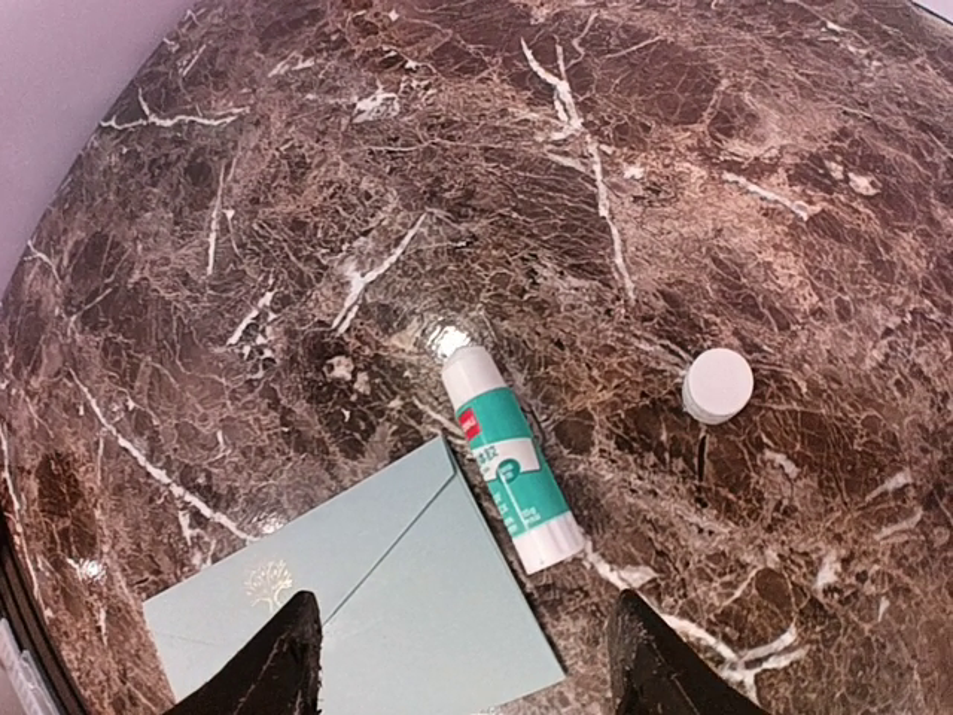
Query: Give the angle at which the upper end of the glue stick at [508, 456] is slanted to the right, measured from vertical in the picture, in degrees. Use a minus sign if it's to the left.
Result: -25
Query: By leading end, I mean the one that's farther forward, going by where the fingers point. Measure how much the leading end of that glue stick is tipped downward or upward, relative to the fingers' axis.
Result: Upward by 41 degrees
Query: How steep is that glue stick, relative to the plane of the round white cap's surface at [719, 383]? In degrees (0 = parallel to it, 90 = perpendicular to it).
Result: 0 degrees
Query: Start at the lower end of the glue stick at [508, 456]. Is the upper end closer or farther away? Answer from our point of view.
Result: Farther away
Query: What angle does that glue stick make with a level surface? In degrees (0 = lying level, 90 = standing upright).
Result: 0 degrees
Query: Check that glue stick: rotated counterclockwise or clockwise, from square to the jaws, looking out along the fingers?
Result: Counterclockwise
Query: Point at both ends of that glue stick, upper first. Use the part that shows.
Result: [459, 349] and [558, 562]
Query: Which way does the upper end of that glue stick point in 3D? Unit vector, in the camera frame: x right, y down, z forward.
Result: [-0.40, -0.84, 0.37]
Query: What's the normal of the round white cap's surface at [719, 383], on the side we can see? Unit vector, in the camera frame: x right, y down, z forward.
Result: [-0.35, -0.23, -0.91]
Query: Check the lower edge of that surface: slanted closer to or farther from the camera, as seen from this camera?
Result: Closer to the camera
